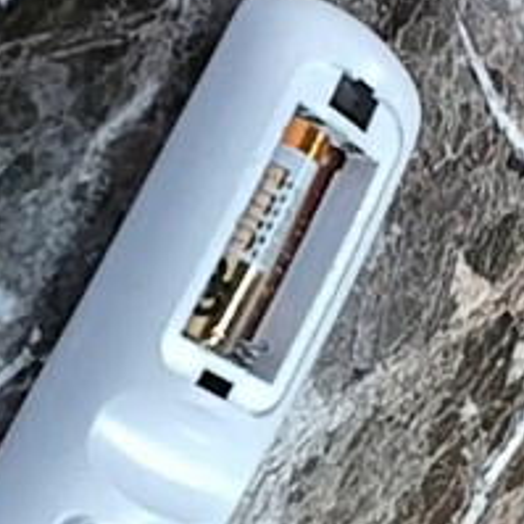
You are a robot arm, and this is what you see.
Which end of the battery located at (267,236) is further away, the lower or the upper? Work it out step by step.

Ends: upper (323,124); lower (208,348)
Axis, lower to upper (right, down, forward): x=0.46, y=-0.88, z=0.15
Result: Upper

